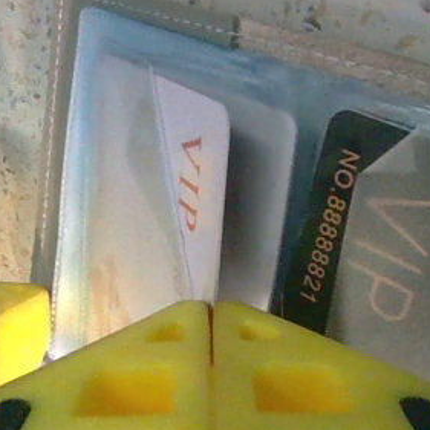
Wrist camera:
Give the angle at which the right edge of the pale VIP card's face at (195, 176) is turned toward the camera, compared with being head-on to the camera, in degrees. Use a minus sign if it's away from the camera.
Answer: 50
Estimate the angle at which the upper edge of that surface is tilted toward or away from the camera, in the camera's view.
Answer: 0 degrees
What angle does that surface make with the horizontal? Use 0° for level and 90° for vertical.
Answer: 10 degrees
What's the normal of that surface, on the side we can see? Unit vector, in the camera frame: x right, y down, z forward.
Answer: x=-0.74, y=0.04, z=-0.67
